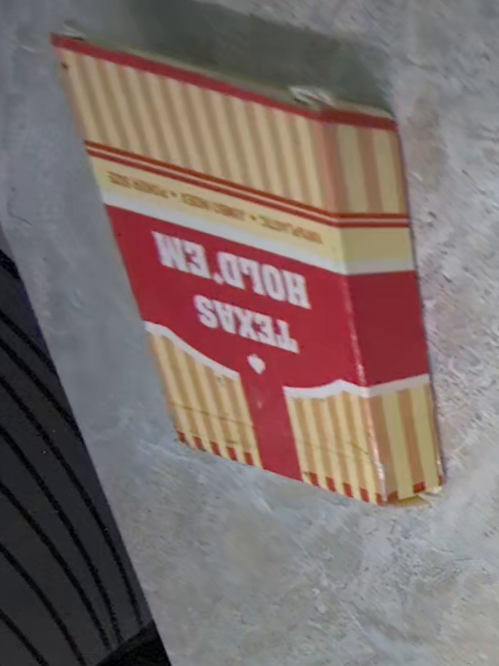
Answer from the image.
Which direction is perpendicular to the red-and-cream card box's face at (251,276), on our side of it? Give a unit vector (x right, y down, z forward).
x=-0.77, y=0.26, z=-0.58
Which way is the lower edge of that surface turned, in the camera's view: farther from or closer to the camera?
Farther
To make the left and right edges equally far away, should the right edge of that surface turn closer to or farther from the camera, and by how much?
Turn it farther from the camera by 52 degrees
